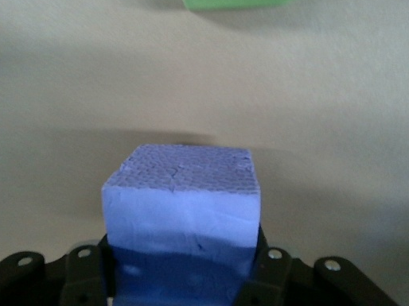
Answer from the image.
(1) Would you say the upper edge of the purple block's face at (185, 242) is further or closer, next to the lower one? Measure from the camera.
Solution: Closer
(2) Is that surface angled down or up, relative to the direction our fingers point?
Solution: Down
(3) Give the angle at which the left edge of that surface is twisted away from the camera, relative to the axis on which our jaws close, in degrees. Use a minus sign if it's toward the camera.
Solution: 3
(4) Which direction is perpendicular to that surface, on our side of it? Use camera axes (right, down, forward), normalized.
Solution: (-0.06, 0.36, -0.93)
